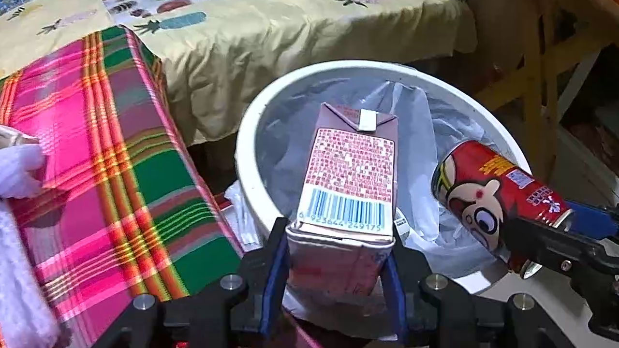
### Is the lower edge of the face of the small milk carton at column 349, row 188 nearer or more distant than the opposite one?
nearer

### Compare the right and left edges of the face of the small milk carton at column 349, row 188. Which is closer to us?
the left edge

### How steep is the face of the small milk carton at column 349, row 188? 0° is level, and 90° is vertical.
2 deg

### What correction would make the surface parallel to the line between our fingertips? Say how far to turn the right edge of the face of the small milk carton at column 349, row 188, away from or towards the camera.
turn it 8 deg towards the camera

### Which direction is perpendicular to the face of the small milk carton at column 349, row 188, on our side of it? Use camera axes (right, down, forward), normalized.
x=0.09, y=-0.63, z=-0.77

